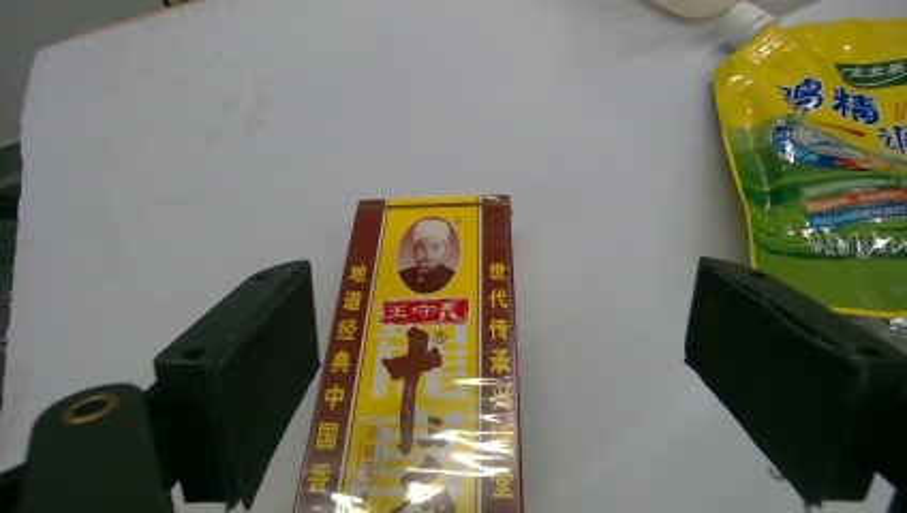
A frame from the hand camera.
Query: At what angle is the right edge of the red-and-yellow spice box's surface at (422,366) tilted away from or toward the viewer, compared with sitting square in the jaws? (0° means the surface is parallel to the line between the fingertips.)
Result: 4 degrees toward
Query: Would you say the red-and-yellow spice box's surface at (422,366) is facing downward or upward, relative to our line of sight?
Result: up
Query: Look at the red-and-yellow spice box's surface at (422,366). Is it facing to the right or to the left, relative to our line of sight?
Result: left
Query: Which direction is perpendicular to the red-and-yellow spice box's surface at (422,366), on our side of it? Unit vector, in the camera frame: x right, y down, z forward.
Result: x=-0.07, y=-0.59, z=-0.80
